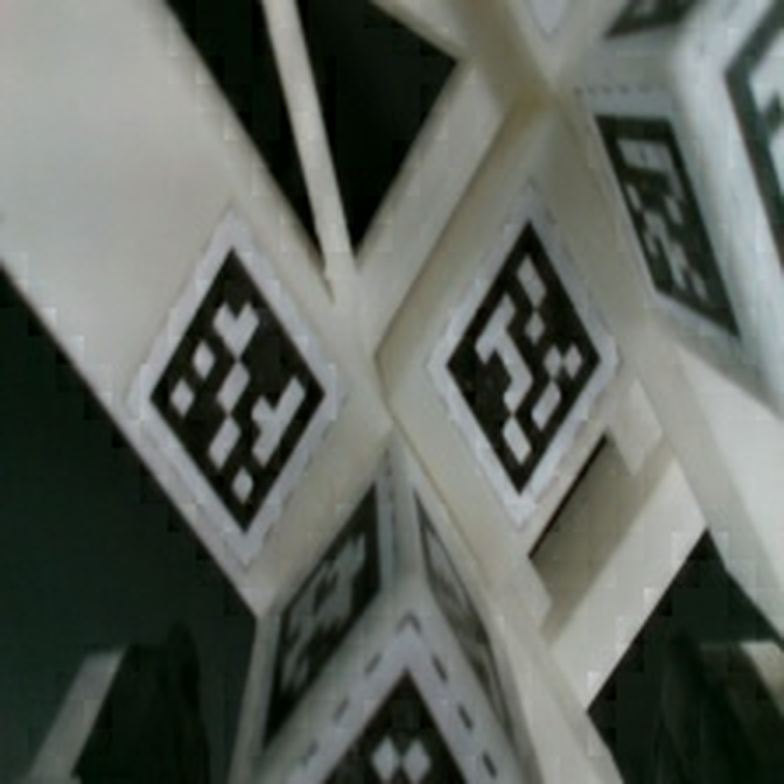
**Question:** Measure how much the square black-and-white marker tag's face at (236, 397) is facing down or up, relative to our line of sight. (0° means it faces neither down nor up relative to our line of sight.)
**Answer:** Down by 17 deg.

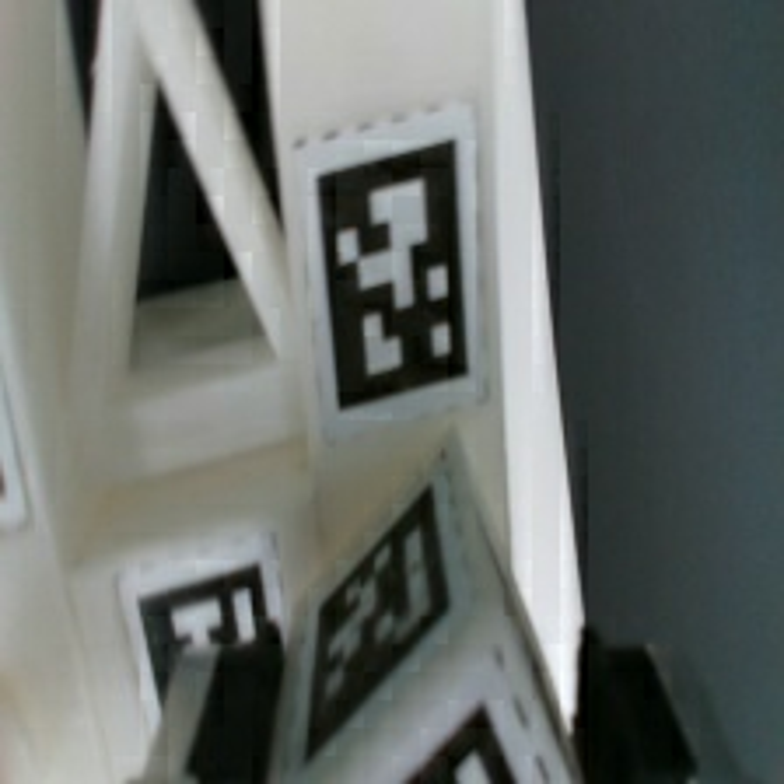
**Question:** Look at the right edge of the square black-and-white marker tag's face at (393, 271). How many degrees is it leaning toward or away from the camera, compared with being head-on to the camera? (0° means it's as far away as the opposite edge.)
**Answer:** Away by 2 deg.

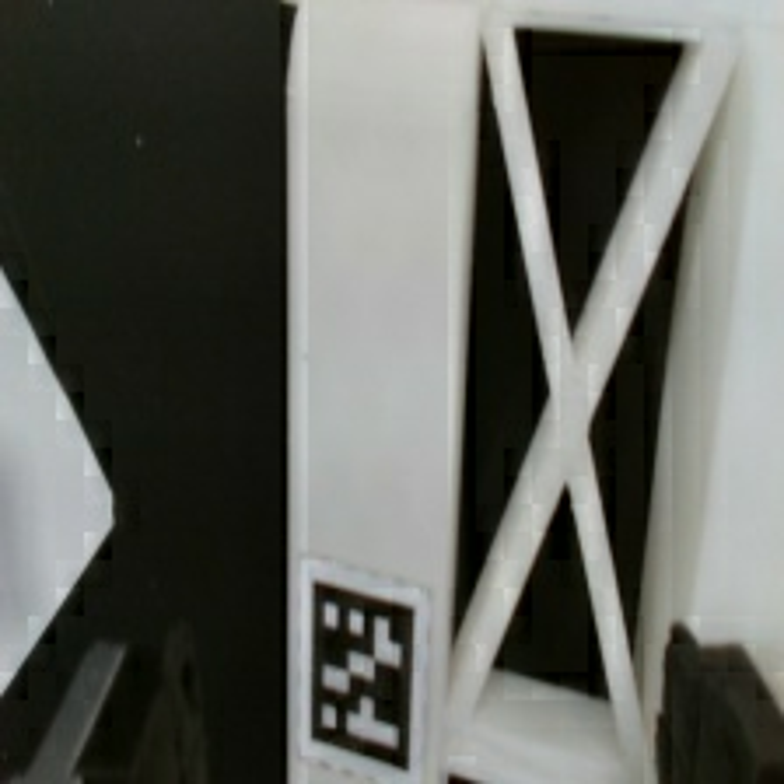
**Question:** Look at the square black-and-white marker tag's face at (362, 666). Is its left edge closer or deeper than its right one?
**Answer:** Deeper.

